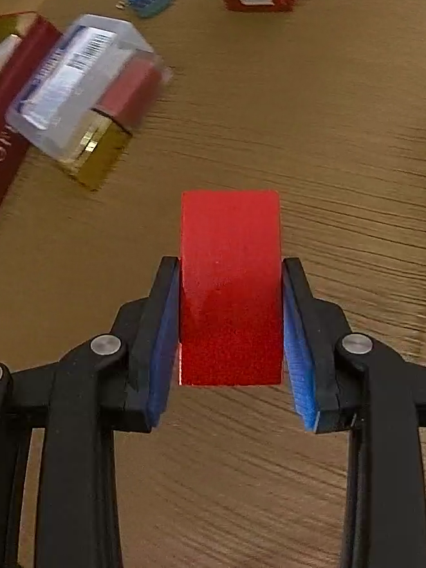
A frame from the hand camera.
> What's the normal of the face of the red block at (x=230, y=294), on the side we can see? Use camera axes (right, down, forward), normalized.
x=-0.08, y=-0.03, z=-1.00
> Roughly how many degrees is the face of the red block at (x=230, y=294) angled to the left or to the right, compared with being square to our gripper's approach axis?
3° left
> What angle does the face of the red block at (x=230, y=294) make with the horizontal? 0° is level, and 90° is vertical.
20°
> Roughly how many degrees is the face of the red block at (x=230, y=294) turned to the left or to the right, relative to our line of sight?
2° left
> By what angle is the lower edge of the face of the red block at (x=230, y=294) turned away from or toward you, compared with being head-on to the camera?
0°
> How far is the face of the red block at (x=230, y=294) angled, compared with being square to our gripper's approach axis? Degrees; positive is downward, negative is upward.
-34
